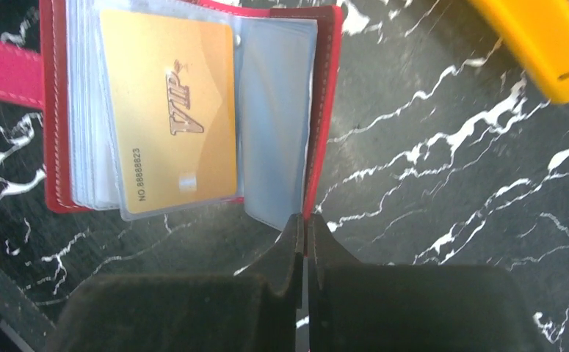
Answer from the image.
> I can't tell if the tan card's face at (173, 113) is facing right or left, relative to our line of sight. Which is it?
Right.
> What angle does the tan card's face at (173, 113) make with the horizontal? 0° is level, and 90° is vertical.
29°.
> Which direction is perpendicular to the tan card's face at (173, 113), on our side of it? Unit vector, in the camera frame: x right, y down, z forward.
x=0.53, y=0.23, z=-0.81
